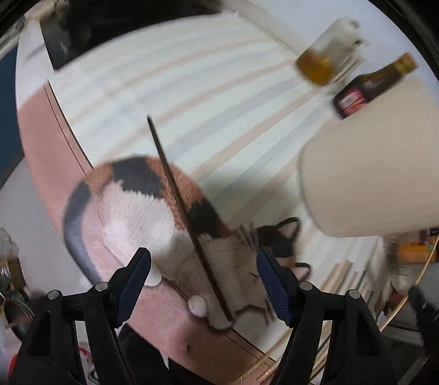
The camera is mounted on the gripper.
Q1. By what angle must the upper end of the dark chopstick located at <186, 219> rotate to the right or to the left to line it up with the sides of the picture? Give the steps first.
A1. Ends: upper <147, 115>; lower <231, 321>
Result: Turn it 22 degrees right

